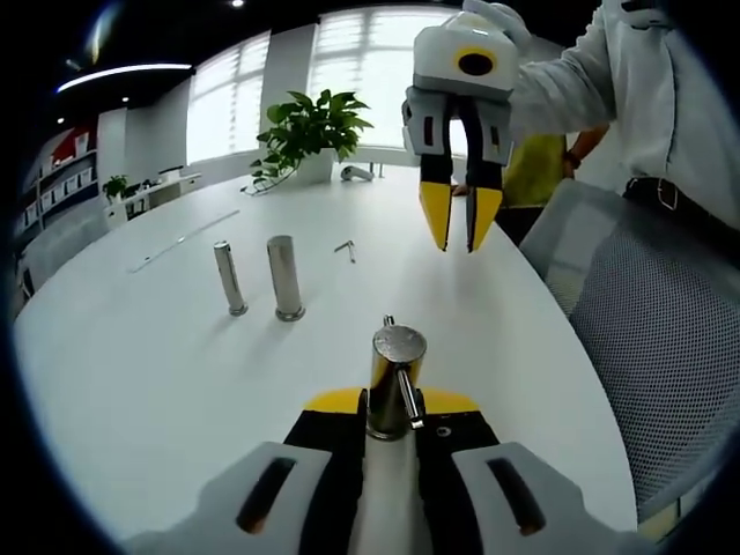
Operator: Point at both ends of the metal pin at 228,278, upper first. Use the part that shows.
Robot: 220,241 and 239,315
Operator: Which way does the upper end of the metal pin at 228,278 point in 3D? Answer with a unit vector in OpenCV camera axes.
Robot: [0.04, -0.86, -0.51]
